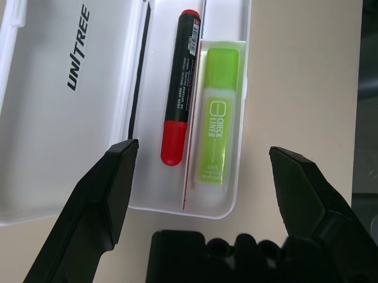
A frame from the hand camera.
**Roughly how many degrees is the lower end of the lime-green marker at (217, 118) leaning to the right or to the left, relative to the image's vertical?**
5 deg to the left

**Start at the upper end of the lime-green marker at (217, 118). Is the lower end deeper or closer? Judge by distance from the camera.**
closer

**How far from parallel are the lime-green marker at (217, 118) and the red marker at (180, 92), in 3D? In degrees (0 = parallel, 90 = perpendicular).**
1 deg

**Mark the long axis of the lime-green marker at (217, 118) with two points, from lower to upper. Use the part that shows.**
(211, 184) and (223, 48)

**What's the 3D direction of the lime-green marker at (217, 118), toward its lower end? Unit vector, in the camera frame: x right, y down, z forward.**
[-0.11, 0.99, -0.13]

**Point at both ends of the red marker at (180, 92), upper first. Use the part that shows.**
(190, 9) and (170, 165)

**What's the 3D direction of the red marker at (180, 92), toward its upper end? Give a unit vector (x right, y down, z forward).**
[0.12, -0.99, 0.12]

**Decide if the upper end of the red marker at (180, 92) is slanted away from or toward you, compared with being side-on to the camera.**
away from me

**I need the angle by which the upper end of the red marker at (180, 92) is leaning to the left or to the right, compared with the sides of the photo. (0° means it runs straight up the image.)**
7 deg to the right

